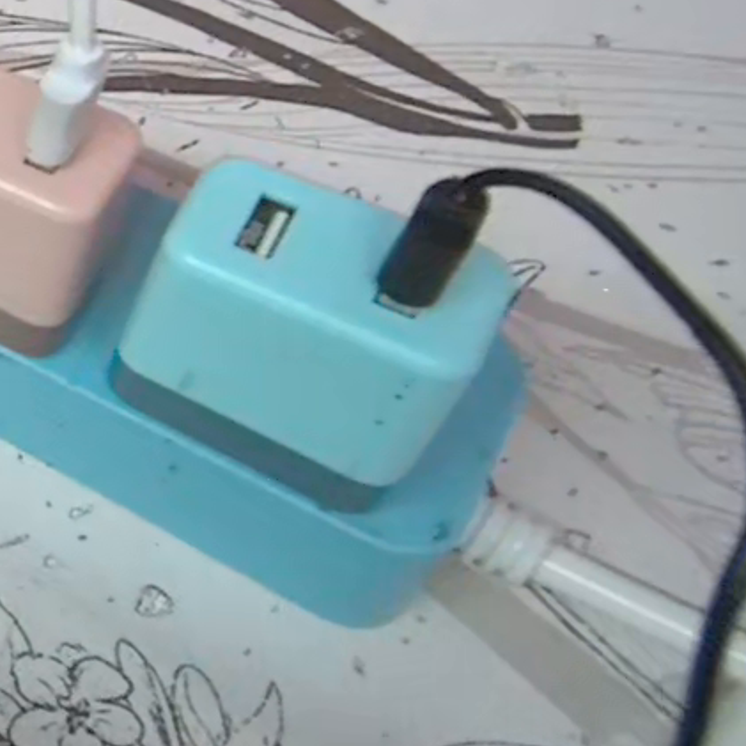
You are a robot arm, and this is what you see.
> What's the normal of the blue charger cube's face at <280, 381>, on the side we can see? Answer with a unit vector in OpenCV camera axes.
x=-0.31, y=0.69, z=-0.66
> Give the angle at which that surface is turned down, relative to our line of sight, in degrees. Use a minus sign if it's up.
47
